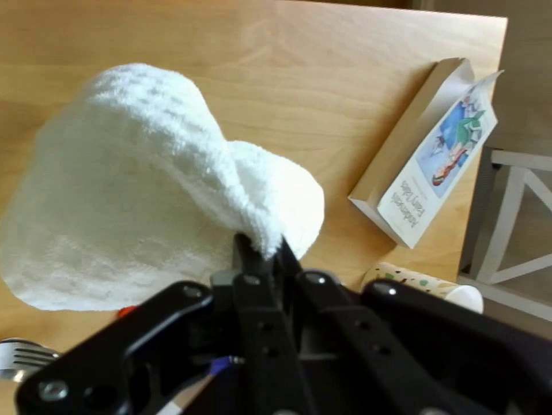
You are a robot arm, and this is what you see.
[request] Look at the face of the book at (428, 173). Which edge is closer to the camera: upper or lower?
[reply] upper
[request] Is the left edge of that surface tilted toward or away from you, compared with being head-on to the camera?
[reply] toward
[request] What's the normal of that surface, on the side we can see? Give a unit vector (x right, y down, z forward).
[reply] [0.60, 0.32, -0.73]
